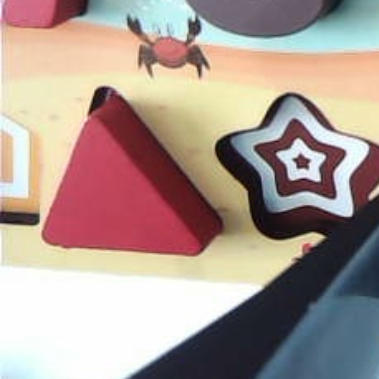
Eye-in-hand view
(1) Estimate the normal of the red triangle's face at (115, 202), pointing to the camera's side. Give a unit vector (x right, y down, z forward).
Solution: [-0.47, 0.48, -0.74]
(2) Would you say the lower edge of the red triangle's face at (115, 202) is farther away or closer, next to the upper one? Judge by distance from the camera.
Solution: farther away
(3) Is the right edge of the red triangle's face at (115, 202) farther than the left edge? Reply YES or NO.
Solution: NO
